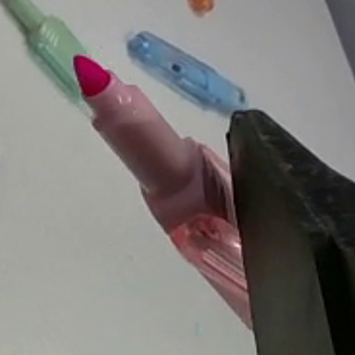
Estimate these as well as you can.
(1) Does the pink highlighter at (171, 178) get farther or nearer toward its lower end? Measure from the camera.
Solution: Farther
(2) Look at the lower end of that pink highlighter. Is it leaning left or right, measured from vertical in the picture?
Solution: Right
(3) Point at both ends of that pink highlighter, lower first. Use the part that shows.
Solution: (266, 312) and (83, 51)
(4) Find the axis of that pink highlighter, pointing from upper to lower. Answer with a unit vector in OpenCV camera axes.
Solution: x=0.47, y=0.67, z=0.57
